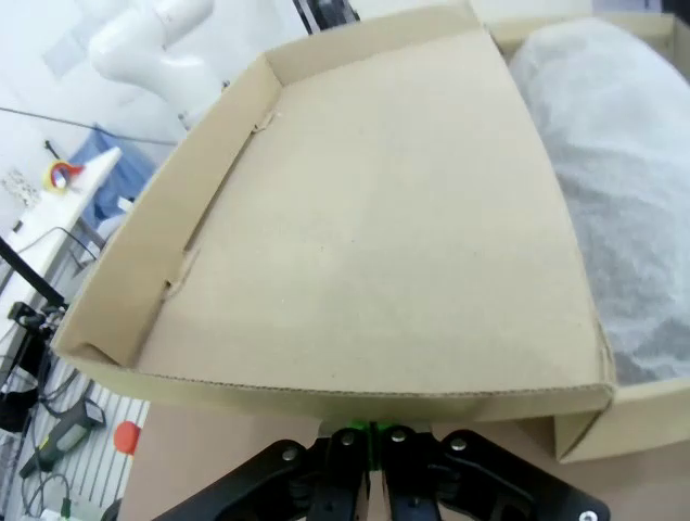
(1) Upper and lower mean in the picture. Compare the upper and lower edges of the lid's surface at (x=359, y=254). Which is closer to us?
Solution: Lower.
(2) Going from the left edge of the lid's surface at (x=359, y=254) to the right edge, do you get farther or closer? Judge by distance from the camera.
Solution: Closer.
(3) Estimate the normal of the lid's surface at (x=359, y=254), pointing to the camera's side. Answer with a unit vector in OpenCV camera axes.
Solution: x=-0.34, y=-0.65, z=-0.68
